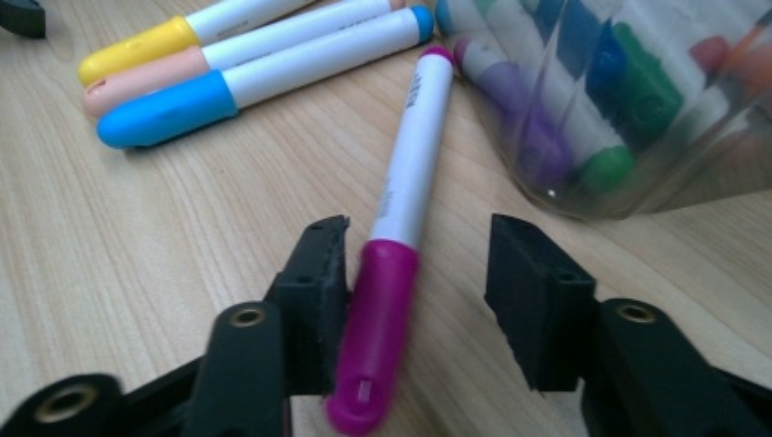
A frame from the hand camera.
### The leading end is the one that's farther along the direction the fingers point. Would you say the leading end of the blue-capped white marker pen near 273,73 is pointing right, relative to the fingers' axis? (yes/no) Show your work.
Ends: right 431,16; left 100,137
Axis, left to right (right, down, forward): (0.87, -0.43, 0.23)
Fingers: (-0.01, -0.31, 0.95)
Result: yes

